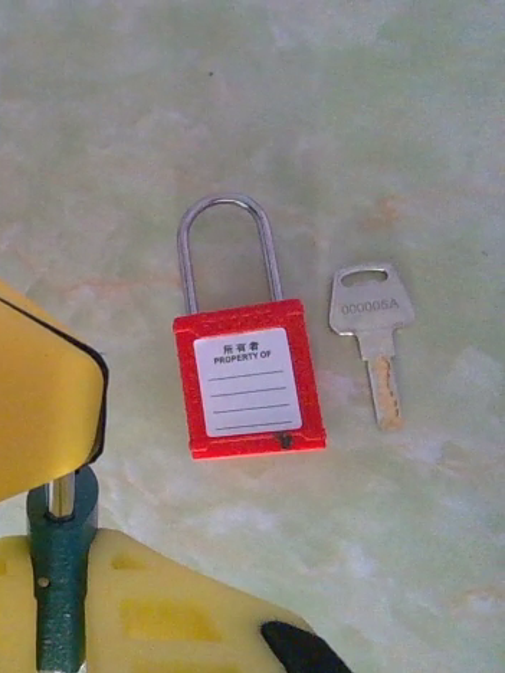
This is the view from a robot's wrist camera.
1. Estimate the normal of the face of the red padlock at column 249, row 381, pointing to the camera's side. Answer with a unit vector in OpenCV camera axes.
x=0.02, y=-0.14, z=-0.99
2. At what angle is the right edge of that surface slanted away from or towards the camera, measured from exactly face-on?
1 degree away
